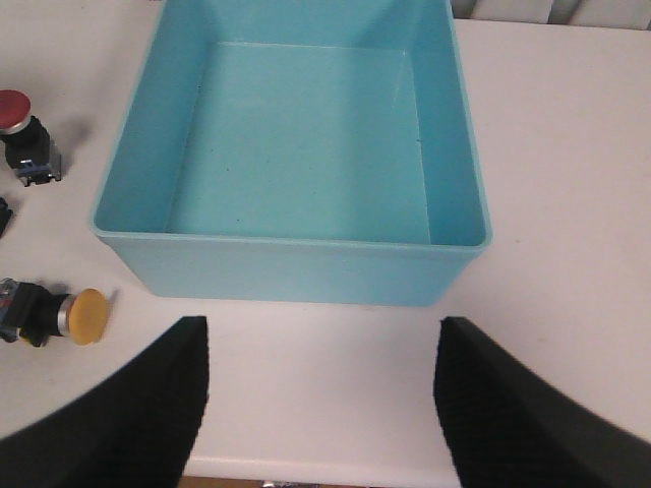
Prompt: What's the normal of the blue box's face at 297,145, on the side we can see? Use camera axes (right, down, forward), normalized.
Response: [0.03, -0.50, -0.87]

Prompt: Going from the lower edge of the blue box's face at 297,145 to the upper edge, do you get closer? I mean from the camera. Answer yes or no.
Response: no

